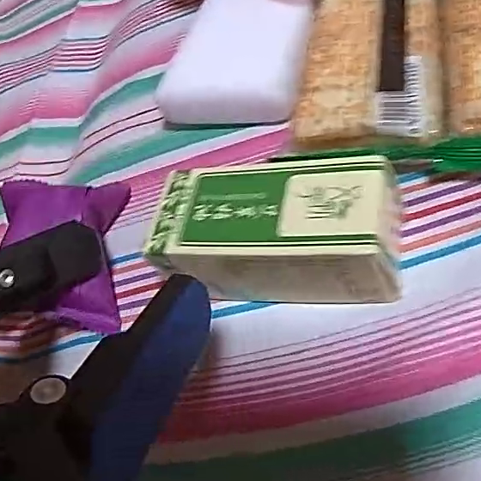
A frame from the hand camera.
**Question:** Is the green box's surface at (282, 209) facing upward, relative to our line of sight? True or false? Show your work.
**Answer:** Normal (right, down, forward): x=-0.42, y=-0.44, z=-0.79
Result: True.

